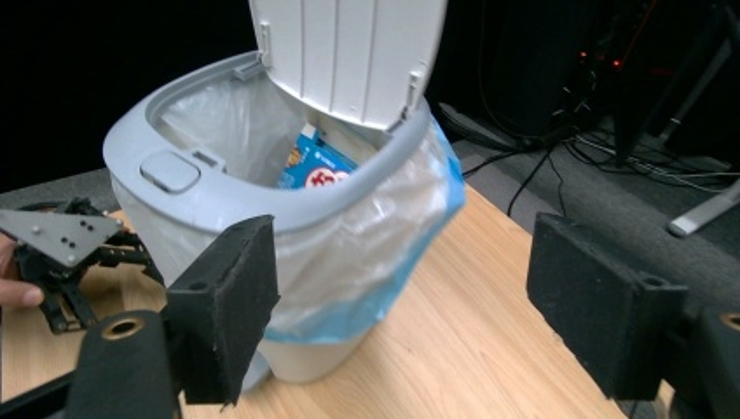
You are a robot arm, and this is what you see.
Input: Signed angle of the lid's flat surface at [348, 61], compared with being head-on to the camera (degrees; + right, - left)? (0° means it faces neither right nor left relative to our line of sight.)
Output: -38
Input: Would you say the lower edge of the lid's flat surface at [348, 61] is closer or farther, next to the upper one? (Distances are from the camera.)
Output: farther
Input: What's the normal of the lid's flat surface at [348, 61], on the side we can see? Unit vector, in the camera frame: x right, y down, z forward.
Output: x=-0.56, y=0.48, z=-0.67
